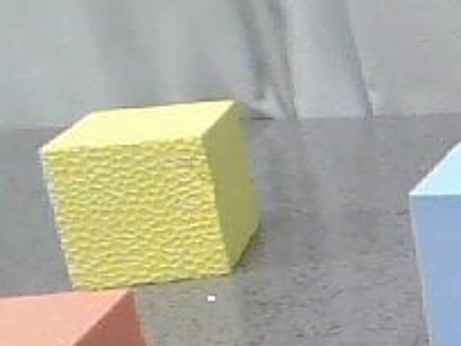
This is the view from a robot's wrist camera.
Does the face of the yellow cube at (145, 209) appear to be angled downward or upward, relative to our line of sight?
down
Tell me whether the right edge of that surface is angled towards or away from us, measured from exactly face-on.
towards
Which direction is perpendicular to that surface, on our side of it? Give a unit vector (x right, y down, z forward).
[-0.19, 0.30, -0.94]
